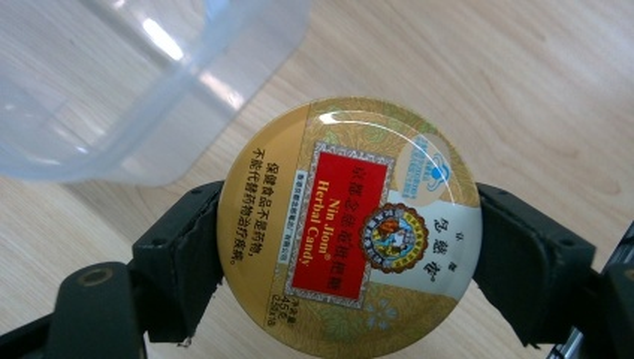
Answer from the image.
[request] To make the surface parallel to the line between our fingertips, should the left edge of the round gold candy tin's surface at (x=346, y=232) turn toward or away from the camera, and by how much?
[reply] Turn it 2 degrees toward the camera.
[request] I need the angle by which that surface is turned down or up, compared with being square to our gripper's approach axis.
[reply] 16 degrees up.
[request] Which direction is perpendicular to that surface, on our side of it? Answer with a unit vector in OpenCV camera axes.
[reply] [-0.02, 0.01, -1.00]
